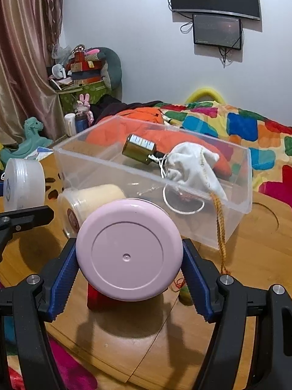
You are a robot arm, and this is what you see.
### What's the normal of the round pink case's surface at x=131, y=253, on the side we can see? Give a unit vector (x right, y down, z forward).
[-0.04, 0.00, -1.00]

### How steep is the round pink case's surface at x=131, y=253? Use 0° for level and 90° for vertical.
49 degrees.

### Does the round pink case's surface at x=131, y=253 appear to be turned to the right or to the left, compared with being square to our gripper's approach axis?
Left.

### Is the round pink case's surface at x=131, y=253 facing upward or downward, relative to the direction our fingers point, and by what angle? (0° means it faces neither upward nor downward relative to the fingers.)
Up by 15 degrees.

